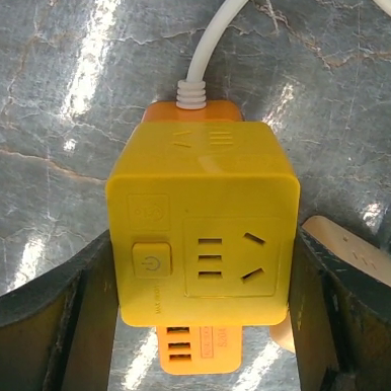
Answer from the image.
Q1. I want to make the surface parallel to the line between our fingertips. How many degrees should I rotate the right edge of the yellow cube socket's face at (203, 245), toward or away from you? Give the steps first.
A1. Normal (right, down, forward): [-0.04, 0.39, -0.92]
Line between the fingertips: [1.00, -0.01, -0.04]
Result: 0 degrees

